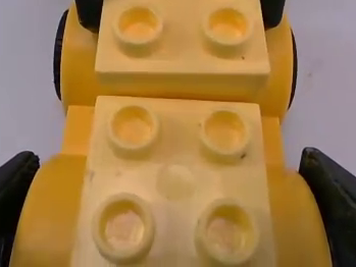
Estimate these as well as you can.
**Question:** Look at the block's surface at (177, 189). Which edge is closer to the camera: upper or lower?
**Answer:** Lower

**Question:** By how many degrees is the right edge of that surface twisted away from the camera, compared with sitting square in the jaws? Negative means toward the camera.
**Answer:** 2

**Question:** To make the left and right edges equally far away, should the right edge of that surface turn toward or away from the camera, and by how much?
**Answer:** Turn it 2 degrees toward the camera

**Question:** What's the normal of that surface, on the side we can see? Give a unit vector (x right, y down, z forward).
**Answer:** (0.04, -0.32, -0.95)

